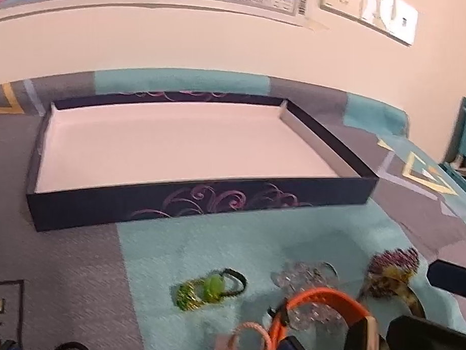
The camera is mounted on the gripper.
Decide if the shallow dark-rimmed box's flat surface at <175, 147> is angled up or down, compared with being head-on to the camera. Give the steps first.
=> Normal (right, down, forward): [0.21, -0.82, -0.54]
Result: Up.
